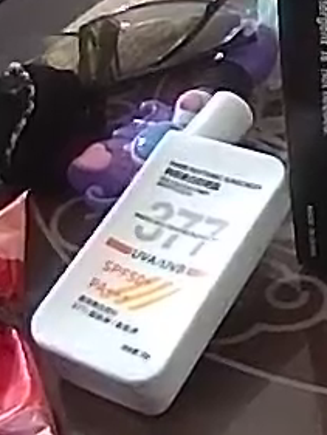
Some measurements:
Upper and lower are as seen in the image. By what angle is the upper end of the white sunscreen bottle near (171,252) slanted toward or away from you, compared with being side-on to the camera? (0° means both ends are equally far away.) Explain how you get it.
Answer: Ends: upper (264,116); lower (85,391)
Axis, lower to upper (right, down, forward): (0.52, -0.72, 0.47)
Result: away from me by 27°
